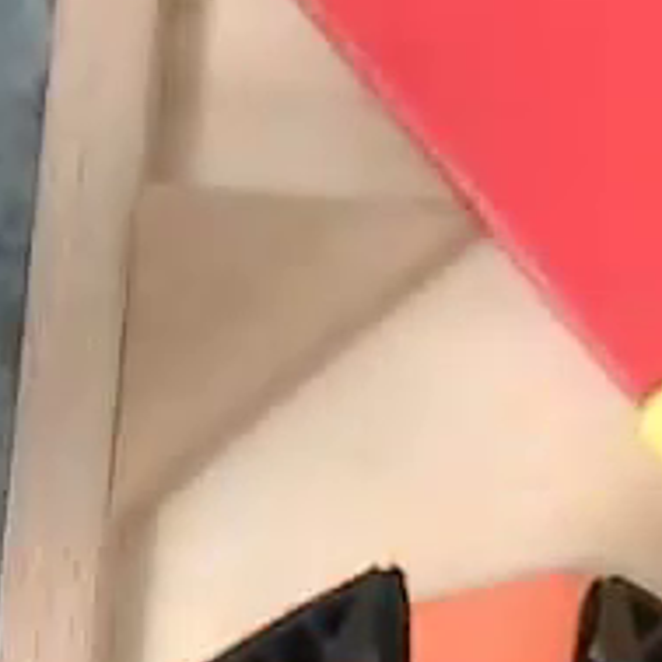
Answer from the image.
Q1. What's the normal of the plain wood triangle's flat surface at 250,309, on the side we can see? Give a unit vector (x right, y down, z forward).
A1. [-0.02, -0.09, -1.00]

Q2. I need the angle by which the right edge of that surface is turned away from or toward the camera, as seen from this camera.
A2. toward the camera by 4°

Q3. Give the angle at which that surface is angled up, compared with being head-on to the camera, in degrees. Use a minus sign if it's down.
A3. 6

